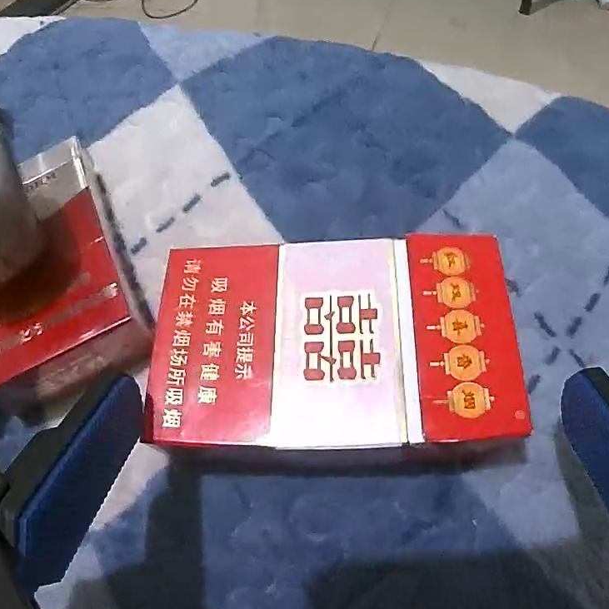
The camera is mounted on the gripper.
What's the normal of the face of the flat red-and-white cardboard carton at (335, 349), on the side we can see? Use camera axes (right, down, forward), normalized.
(-0.12, -0.48, -0.87)
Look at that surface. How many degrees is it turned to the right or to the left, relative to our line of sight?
Left by 5 degrees.
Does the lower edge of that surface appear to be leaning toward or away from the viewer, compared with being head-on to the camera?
Toward.
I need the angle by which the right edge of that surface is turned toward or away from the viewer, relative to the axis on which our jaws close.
Toward by 3 degrees.
